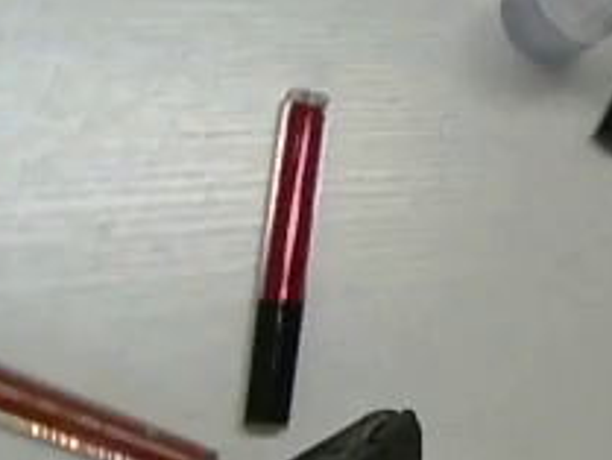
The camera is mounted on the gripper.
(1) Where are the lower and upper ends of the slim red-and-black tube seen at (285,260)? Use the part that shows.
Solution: (264,428) and (307,91)
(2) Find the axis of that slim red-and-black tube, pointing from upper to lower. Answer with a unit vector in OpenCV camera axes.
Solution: [-0.12, 0.96, -0.23]
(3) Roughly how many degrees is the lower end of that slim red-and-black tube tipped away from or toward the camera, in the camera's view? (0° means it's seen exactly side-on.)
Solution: toward by 12 degrees
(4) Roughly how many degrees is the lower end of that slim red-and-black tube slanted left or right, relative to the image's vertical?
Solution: left by 7 degrees
